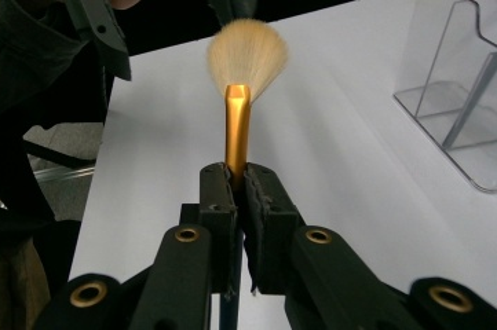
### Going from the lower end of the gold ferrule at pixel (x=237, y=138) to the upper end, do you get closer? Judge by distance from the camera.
yes

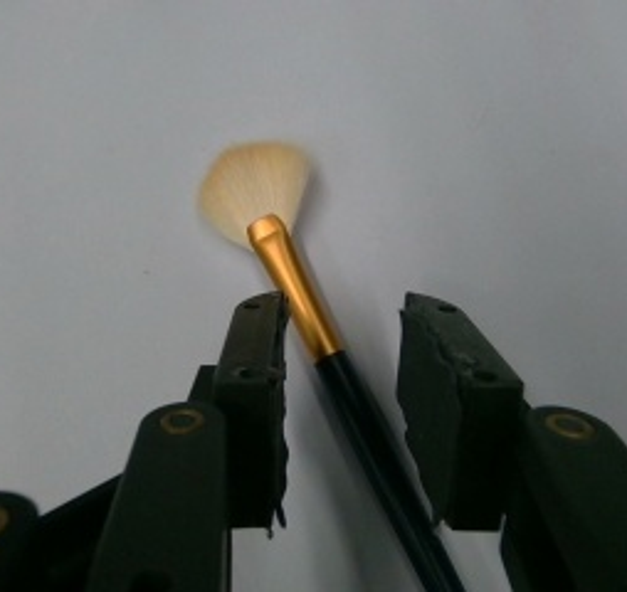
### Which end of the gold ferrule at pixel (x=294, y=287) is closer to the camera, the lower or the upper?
lower

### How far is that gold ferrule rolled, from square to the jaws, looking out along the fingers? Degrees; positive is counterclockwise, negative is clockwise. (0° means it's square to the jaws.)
30

